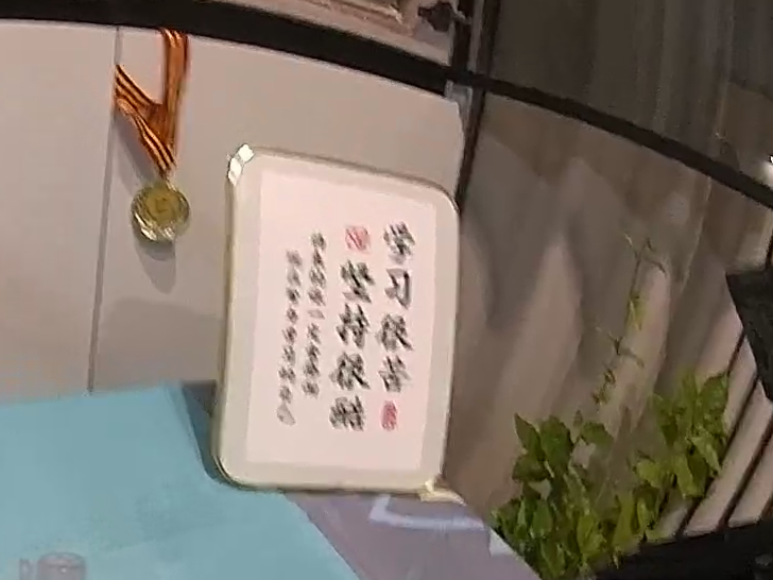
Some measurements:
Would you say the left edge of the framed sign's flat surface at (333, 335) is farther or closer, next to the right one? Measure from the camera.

closer

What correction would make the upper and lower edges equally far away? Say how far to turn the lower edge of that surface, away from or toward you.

0 degrees

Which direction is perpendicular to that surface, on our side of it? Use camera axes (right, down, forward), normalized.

(0.49, -0.07, -0.87)

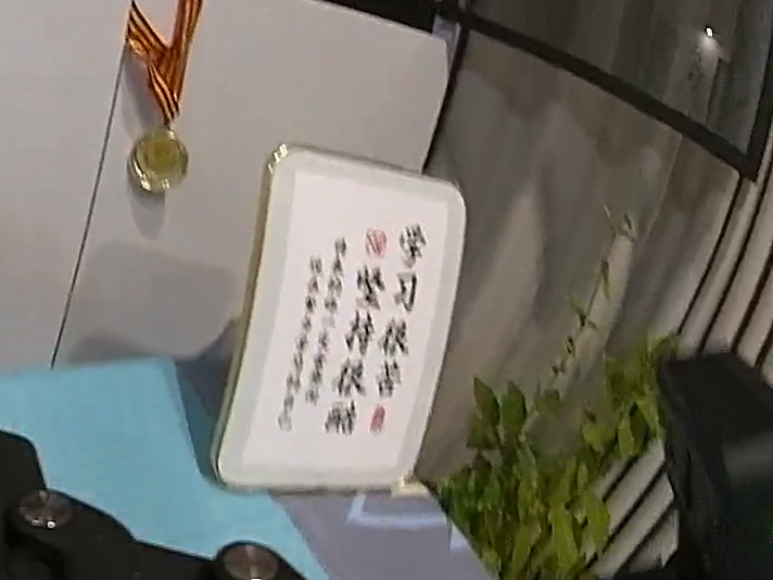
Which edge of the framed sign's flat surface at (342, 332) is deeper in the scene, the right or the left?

right

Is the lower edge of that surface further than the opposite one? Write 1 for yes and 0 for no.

1

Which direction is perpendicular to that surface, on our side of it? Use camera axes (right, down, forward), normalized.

(0.59, 0.12, -0.80)

